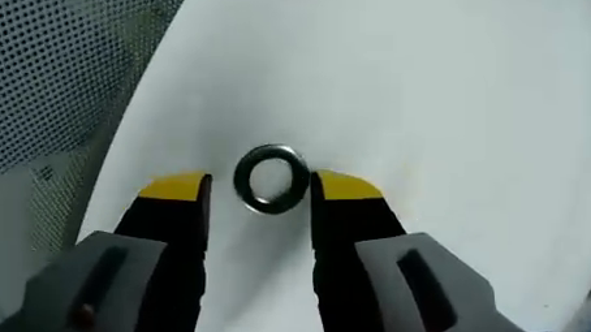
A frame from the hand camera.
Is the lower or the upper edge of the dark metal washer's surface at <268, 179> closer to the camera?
upper
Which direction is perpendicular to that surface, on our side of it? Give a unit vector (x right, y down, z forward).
[0.15, 0.18, -0.97]
